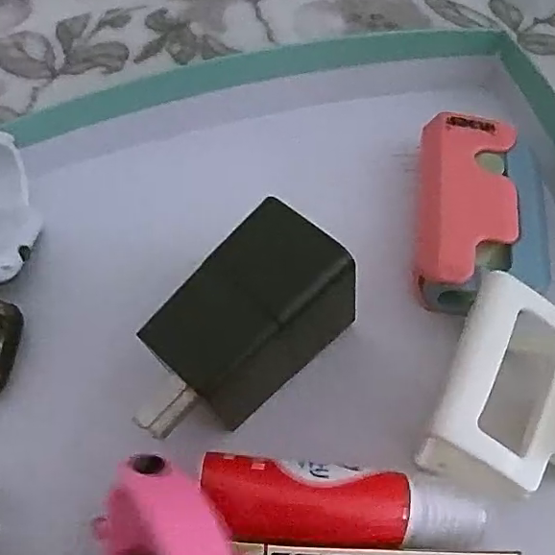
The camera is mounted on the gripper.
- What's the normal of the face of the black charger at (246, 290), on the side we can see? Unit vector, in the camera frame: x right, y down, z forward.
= x=-0.13, y=-0.44, z=-0.89
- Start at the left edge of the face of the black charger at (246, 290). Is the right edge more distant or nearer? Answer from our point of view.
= nearer
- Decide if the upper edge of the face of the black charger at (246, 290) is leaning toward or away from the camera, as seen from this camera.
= away from the camera
